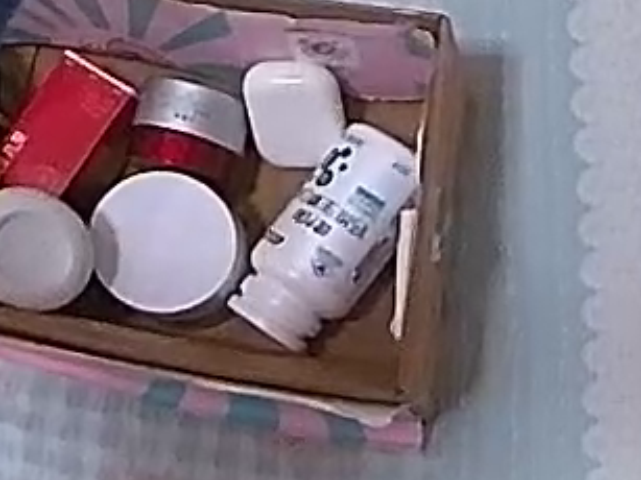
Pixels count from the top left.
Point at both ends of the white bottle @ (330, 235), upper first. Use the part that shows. (397, 139) and (263, 330)
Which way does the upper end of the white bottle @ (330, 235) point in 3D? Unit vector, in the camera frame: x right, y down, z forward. x=0.55, y=-0.83, z=-0.04
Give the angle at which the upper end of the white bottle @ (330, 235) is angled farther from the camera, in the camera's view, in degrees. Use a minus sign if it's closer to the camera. -2
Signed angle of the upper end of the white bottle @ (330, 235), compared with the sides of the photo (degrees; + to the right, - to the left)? 35
